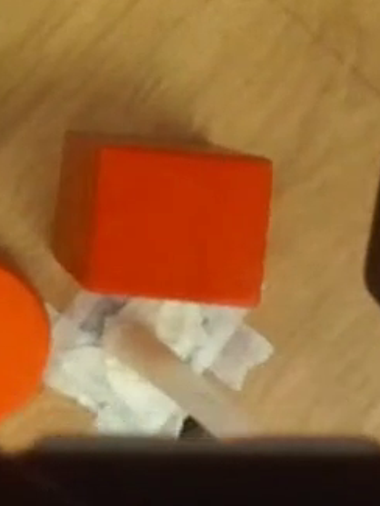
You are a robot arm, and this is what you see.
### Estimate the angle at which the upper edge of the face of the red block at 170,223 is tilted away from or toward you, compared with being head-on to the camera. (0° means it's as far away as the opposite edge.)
10 degrees toward me.

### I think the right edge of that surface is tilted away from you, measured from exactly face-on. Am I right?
Yes.

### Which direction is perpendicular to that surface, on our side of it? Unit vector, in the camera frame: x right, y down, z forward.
(0.31, 0.19, -0.93)

